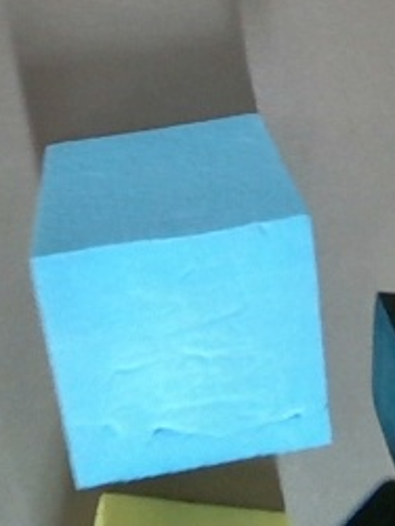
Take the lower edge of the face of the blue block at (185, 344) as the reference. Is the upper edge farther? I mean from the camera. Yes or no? no
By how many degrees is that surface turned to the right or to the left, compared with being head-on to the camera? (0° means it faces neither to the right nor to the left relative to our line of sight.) right by 7°
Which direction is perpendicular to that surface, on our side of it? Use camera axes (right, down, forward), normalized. [0.11, 0.52, -0.85]
